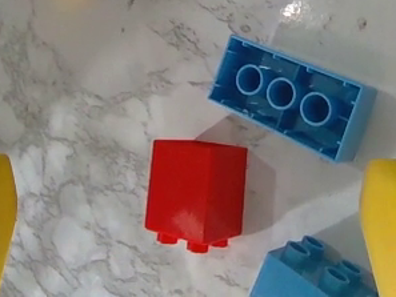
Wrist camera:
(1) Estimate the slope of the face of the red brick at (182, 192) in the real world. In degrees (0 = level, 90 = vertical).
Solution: 1 degree
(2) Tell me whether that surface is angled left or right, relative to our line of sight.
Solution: left
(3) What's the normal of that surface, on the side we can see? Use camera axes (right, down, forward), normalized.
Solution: [-0.53, 0.00, -0.85]
